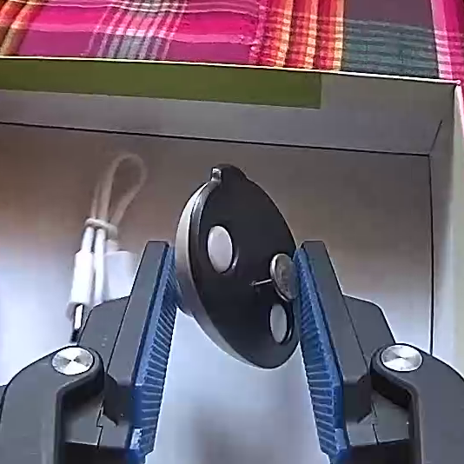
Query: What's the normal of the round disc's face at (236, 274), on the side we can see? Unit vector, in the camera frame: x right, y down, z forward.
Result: x=0.70, y=-0.21, z=-0.68
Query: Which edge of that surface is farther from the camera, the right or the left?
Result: The right edge.
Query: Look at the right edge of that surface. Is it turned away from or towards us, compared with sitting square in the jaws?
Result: Away from us.
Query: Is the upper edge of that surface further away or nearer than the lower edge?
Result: Further away.
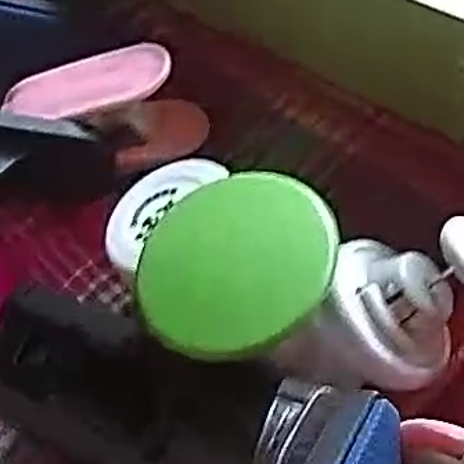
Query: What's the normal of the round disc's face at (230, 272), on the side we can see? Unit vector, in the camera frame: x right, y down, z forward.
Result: x=-0.31, y=-0.58, z=-0.75
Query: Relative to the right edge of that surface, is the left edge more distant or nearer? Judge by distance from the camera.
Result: More distant.
